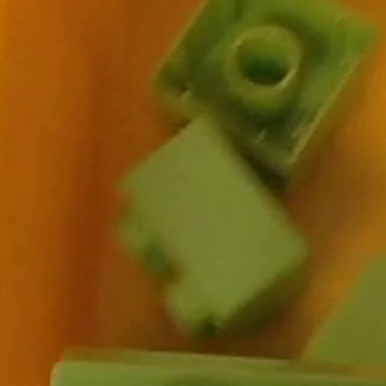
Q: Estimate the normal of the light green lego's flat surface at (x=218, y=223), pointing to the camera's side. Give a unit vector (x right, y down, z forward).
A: (-0.12, -0.28, -0.95)
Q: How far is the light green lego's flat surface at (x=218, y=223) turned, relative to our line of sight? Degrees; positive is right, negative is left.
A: -5
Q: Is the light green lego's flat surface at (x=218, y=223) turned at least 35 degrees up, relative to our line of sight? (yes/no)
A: no
